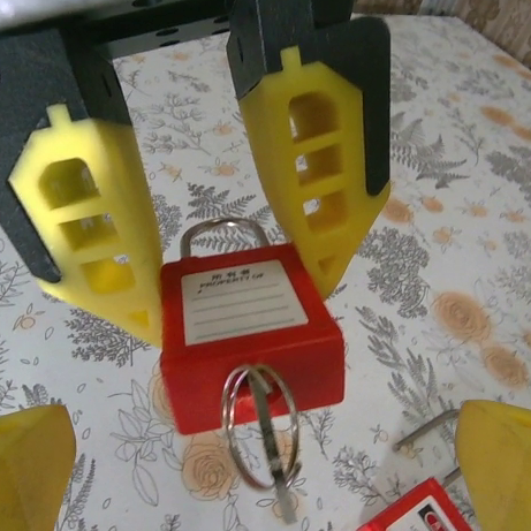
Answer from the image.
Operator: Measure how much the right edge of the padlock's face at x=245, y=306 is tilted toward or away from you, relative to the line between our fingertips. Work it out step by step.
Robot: Normal (right, down, forward): [-0.08, -0.86, -0.51]
Line between the fingertips: [1.00, -0.02, 0.01]
Result: 4° toward
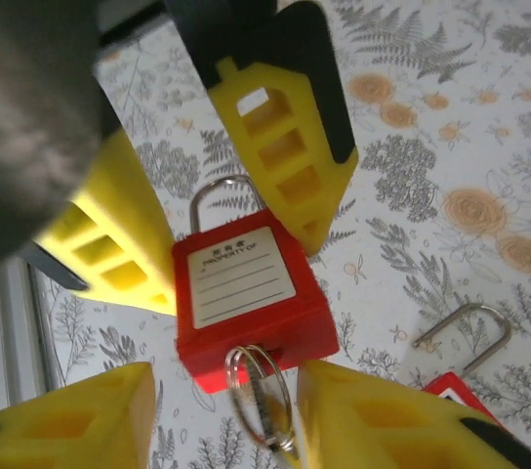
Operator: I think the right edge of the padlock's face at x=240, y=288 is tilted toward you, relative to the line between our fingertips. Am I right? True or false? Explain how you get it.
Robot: Normal (right, down, forward): [-0.26, -0.72, -0.64]
Line between the fingertips: [0.99, -0.02, 0.11]
Result: True
